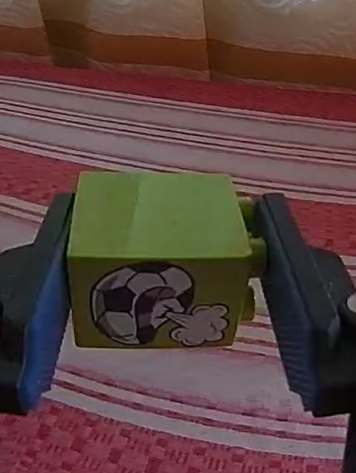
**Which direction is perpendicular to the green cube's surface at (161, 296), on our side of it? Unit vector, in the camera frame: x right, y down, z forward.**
[0.08, 0.53, -0.85]

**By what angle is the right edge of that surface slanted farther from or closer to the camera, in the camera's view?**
4° farther.

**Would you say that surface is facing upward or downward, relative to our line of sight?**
Down.

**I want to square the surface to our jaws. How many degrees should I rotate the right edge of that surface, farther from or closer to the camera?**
Turn it 3° closer to the camera.

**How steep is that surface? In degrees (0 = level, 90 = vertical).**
82°.

